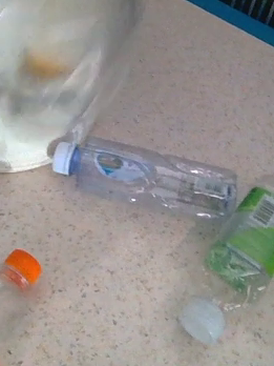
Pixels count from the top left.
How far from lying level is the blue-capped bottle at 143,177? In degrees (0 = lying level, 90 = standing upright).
3°
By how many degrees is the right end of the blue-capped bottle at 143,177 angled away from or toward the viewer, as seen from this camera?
6° toward
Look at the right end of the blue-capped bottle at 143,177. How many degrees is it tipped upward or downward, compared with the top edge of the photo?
14° down
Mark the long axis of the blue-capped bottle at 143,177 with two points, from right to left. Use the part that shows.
235,201 and 54,155
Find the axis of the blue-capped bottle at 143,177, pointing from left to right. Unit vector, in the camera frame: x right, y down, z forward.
(0.96, 0.24, -0.10)
